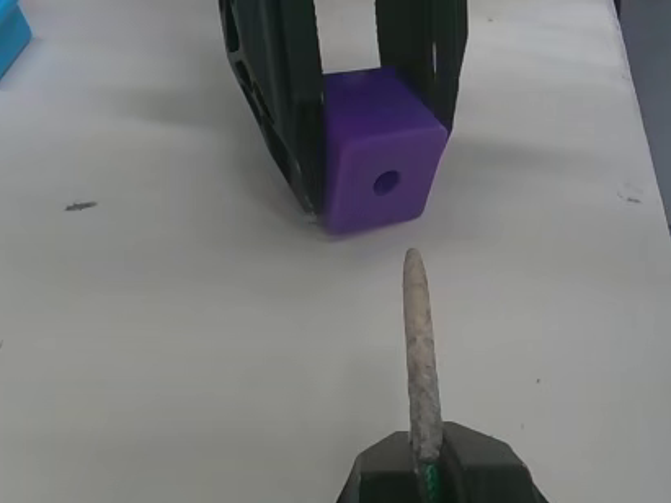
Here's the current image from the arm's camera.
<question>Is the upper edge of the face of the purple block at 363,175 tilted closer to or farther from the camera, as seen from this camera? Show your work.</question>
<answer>Normal (right, down, forward): x=0.37, y=0.70, z=-0.61
Result: closer</answer>
